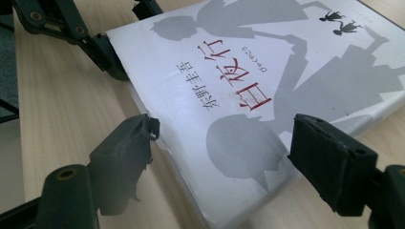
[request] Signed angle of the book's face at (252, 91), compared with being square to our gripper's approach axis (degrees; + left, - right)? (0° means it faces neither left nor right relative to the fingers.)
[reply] -4
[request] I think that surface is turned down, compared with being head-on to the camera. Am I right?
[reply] No
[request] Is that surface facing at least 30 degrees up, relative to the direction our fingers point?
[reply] Yes
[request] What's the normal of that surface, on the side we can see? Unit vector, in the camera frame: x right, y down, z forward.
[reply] (0.06, -0.45, -0.89)
